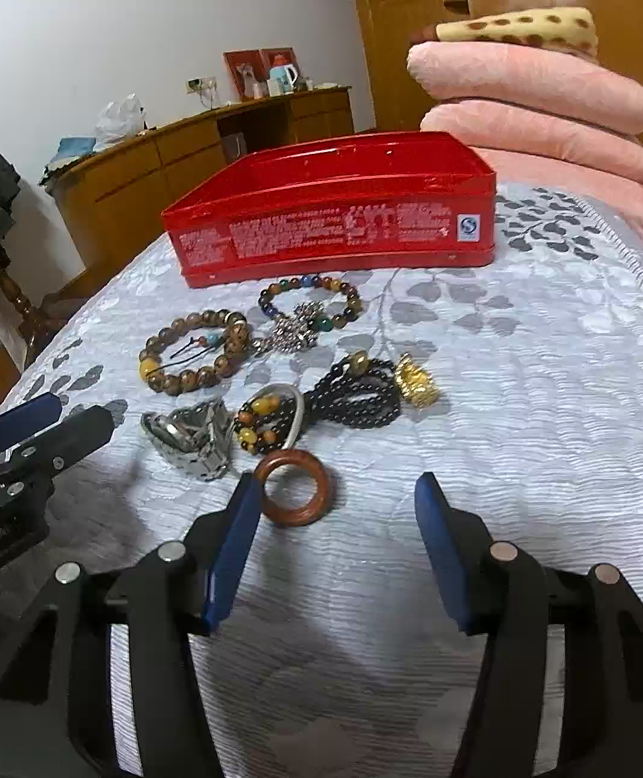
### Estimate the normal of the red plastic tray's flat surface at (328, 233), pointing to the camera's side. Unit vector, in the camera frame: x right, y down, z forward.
x=-0.14, y=0.72, z=-0.68

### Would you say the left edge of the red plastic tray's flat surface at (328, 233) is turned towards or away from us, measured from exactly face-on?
Away

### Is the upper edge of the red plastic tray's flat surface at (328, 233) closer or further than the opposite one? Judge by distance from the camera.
Closer

